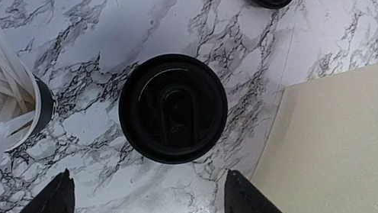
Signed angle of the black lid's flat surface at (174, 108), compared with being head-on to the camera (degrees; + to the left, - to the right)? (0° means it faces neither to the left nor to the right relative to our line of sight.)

-10

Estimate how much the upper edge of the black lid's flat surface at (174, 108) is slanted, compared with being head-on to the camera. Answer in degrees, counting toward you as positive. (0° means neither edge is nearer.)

-3

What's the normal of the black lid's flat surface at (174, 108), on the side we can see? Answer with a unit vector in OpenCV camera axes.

x=0.23, y=-0.06, z=-0.97

